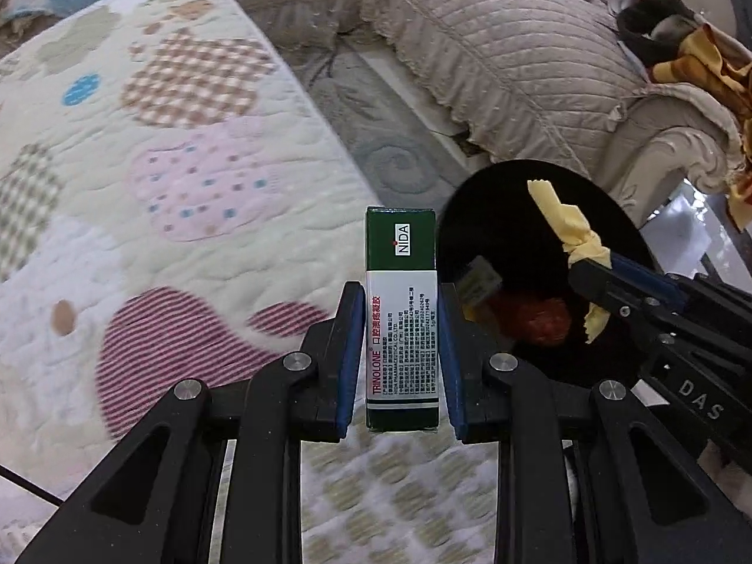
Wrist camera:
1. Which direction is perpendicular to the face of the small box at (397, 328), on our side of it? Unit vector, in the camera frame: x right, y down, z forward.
x=-0.04, y=-0.05, z=-1.00
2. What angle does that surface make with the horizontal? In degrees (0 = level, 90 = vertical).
19°.
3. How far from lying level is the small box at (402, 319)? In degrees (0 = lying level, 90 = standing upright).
16°.
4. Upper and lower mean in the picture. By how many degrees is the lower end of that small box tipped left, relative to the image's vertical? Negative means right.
-2
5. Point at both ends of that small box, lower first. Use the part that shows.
(405, 430) and (399, 206)
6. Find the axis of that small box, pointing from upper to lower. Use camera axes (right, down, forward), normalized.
x=0.02, y=1.00, z=-0.05
